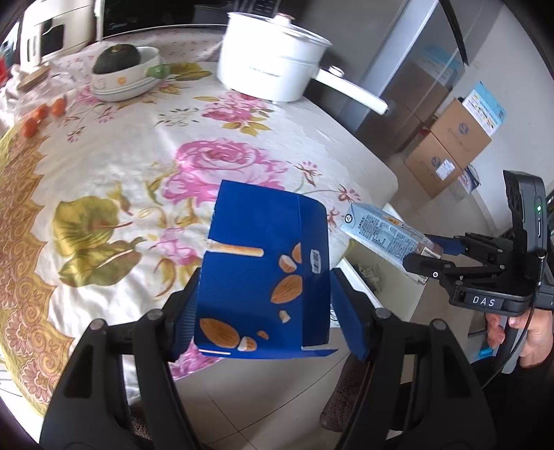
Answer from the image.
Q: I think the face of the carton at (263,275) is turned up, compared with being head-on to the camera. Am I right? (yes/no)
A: yes
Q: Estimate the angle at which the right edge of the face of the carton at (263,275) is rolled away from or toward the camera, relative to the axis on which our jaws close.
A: away by 10 degrees
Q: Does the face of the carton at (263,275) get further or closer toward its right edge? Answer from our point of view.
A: further
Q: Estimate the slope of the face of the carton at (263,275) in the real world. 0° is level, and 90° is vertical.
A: 6 degrees
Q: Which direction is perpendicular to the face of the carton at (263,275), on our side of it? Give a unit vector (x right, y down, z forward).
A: [0.23, -0.48, -0.85]
